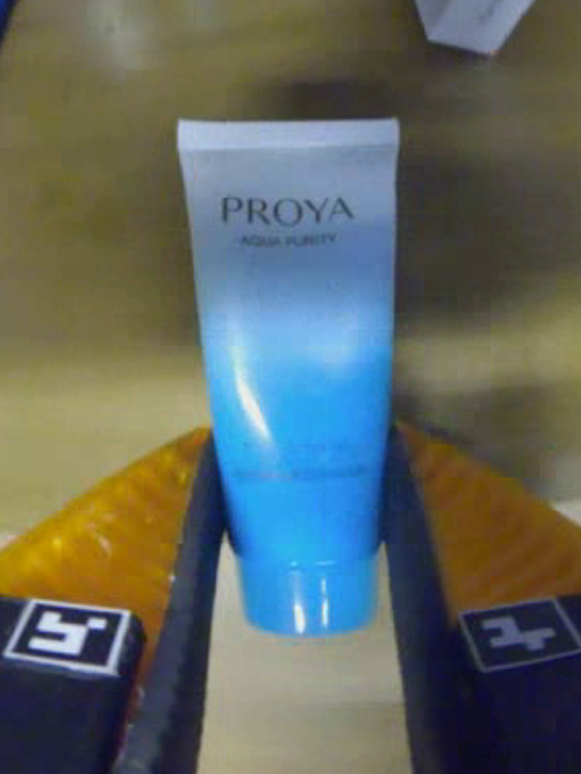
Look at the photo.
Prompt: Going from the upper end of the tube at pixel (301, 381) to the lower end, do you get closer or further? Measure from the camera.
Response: further

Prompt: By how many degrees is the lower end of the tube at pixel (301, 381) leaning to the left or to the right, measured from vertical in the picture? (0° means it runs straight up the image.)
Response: 1° to the right

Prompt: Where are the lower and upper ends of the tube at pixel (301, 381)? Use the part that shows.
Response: (308, 637) and (297, 118)

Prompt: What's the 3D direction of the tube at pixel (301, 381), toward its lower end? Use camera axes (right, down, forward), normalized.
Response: x=0.02, y=0.91, z=0.41

